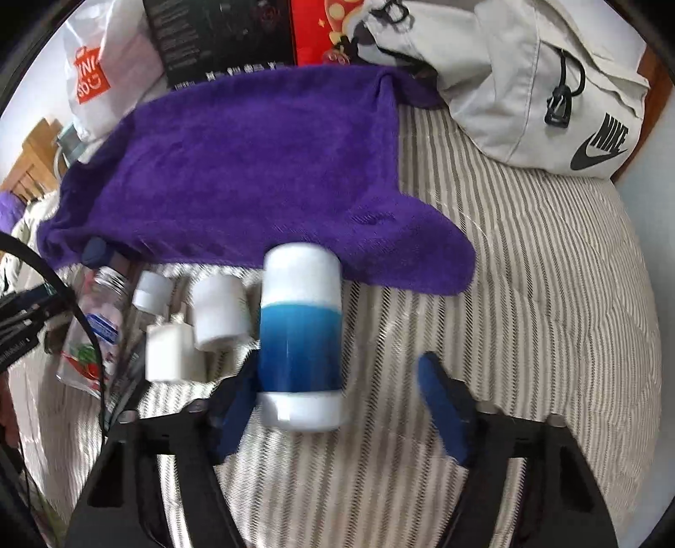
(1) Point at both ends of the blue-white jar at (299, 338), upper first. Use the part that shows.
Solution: (300, 243) and (303, 432)
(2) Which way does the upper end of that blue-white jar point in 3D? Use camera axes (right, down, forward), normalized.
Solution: (-0.03, -0.95, 0.32)
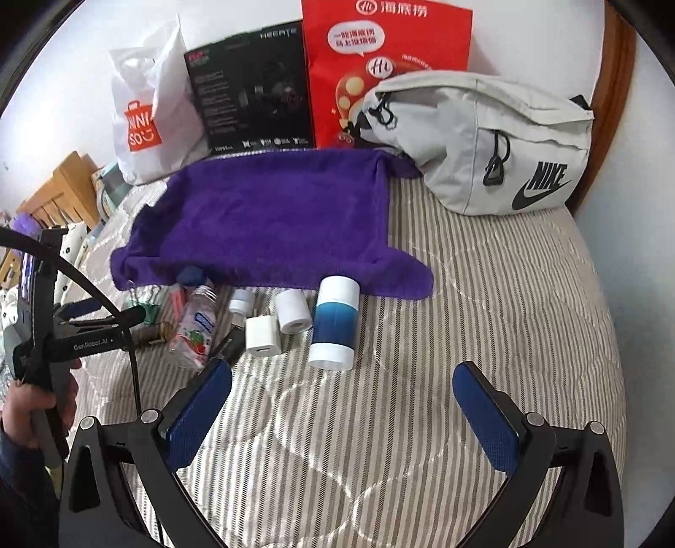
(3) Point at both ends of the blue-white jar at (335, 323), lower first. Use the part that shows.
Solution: (330, 370) and (340, 276)
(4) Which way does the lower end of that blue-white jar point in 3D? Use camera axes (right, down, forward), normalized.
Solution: (-0.11, 0.85, -0.52)
